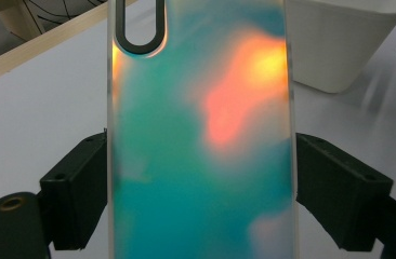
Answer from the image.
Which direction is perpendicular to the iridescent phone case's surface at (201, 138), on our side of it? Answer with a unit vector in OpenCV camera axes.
x=0.12, y=0.04, z=-0.99
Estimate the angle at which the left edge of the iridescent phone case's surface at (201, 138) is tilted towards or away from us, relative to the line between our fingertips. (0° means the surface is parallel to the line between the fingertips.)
Towards by 3 degrees.
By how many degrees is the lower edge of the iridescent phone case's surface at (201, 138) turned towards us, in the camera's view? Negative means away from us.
-5
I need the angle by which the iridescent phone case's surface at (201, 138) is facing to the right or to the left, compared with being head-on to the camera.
Right by 8 degrees.
